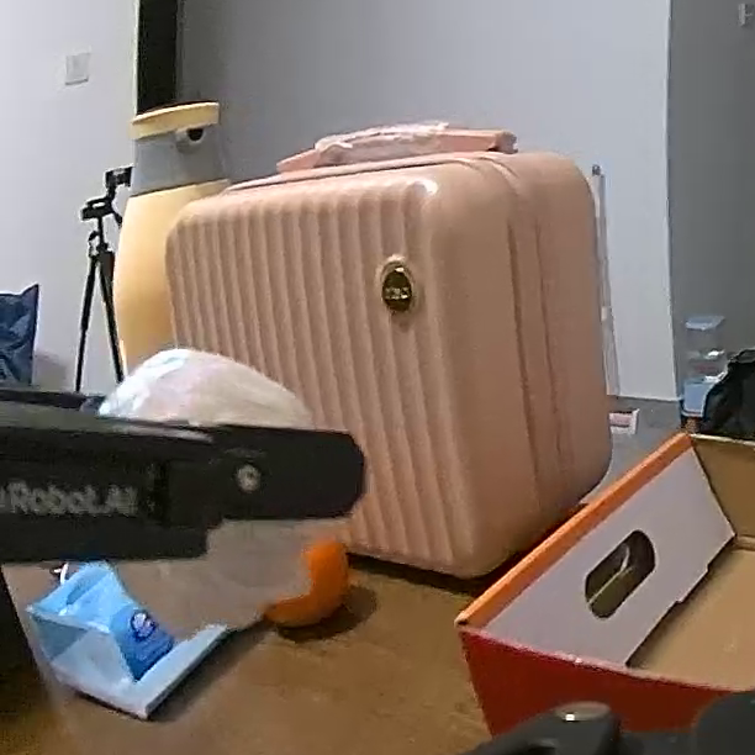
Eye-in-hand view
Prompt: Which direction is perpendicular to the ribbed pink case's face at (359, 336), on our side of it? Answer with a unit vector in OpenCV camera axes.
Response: x=-0.68, y=0.28, z=-0.68

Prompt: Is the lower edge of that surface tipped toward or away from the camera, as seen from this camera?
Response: Away

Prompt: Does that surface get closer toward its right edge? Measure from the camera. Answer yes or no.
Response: Yes

